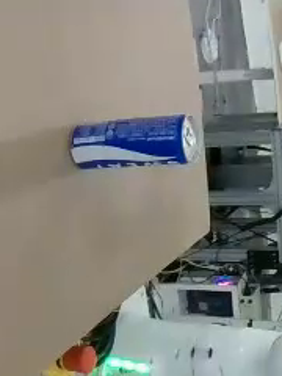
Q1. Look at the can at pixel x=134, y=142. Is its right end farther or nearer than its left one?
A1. Nearer.

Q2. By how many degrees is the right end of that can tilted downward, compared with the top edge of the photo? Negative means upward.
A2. -6

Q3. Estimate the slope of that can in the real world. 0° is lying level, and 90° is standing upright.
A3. 87 degrees.

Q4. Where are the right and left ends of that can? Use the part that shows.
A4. x=199, y=136 and x=70, y=150

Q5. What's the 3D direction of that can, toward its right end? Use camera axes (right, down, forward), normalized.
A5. (0.92, -0.06, -0.39)

